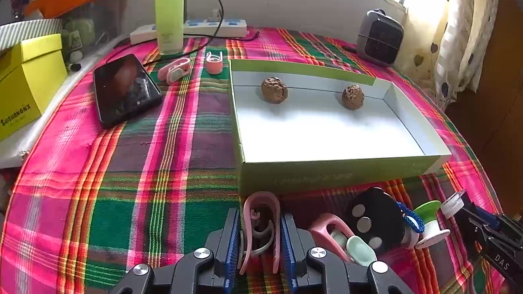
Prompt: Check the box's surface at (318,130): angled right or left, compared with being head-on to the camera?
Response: Right

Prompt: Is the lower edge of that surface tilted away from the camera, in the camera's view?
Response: No

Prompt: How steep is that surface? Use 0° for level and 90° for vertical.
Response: 1 degree

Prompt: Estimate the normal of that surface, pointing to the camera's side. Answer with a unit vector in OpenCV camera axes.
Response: [0.13, -0.66, -0.74]

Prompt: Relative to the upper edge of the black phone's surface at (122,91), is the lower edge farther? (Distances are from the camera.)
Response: No

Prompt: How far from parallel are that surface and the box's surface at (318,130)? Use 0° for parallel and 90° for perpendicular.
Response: 3 degrees

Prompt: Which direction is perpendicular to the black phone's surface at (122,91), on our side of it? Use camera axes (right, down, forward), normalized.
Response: [0.16, -0.64, -0.75]

